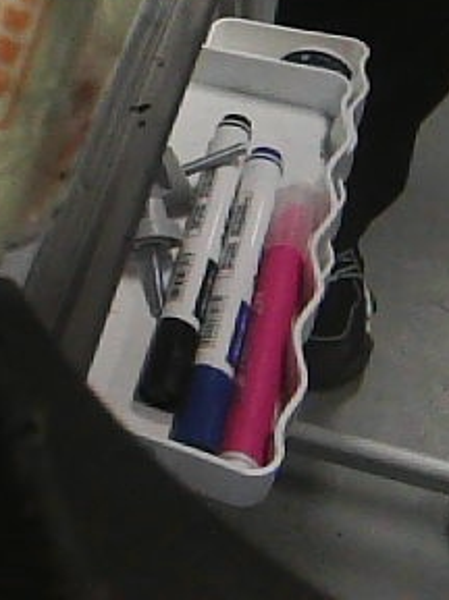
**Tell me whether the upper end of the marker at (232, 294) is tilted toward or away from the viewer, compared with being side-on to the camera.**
away

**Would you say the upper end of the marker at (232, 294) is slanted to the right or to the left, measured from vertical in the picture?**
right

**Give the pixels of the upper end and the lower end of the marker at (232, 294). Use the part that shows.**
(267, 147) and (195, 446)

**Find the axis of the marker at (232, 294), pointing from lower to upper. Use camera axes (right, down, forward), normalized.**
[0.22, -0.78, 0.59]

